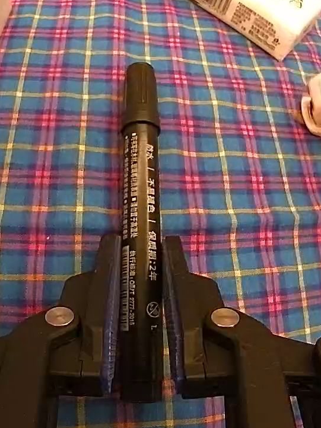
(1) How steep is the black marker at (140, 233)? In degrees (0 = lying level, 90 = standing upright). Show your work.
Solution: Ends: lower (140, 402); upper (140, 63)
Axis, upper to lower (right, down, forward): [0.02, 0.93, -0.37]
Up: [0.19, -0.33, -0.92]
Result: 2°
